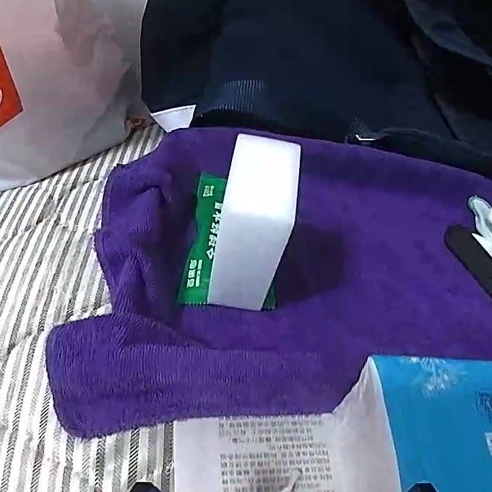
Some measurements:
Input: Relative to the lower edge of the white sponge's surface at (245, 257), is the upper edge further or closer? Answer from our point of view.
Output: closer
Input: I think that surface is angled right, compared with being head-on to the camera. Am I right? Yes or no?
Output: no
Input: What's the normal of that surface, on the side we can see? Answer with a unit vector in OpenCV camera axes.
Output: [-0.17, 0.79, -0.59]
